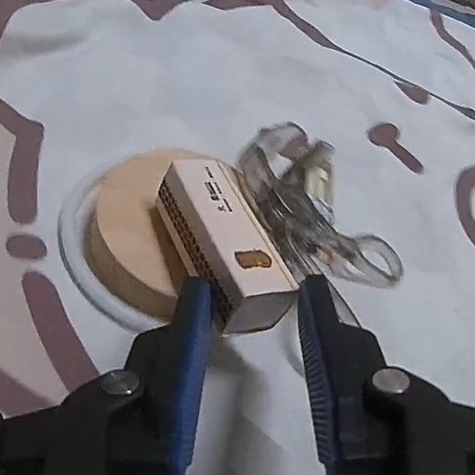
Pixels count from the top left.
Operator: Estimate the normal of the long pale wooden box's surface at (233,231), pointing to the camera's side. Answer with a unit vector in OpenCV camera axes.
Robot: x=0.22, y=-0.66, z=-0.72
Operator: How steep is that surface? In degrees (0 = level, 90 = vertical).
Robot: 6 degrees
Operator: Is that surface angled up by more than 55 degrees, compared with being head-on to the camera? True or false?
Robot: False
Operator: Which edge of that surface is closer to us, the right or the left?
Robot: The left edge
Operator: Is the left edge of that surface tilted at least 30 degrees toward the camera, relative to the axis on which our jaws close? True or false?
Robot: False
